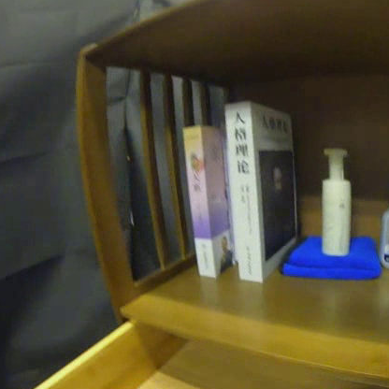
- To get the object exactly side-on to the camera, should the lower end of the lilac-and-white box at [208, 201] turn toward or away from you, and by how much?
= Turn it 7 degrees toward me
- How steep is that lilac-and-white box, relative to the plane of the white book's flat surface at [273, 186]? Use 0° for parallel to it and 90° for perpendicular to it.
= 1 degree
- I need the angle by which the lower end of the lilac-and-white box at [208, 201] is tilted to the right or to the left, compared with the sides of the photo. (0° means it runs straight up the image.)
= 6 degrees to the right
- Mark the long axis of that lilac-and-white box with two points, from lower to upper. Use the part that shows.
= [217, 277] and [201, 125]
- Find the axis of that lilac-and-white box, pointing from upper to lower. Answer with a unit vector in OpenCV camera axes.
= (0.10, 0.99, 0.08)
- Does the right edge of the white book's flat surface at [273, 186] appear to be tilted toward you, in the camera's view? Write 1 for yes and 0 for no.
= 0
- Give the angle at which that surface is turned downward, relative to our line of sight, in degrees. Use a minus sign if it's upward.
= -3
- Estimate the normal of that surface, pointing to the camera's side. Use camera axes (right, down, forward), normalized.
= (0.78, -0.04, -0.62)
